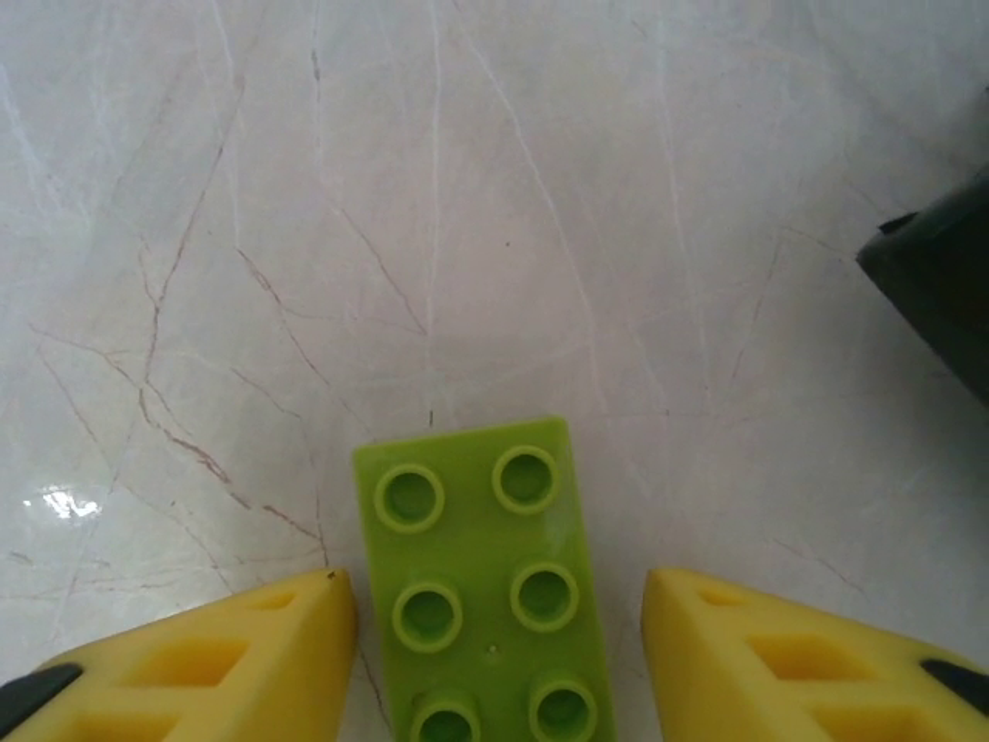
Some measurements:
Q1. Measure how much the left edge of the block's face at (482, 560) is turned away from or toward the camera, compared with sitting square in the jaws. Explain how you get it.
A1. Normal (right, down, forward): [0.01, -0.04, -1.00]
Line between the fingertips: [1.00, -0.01, 0.00]
Result: 1 degree toward

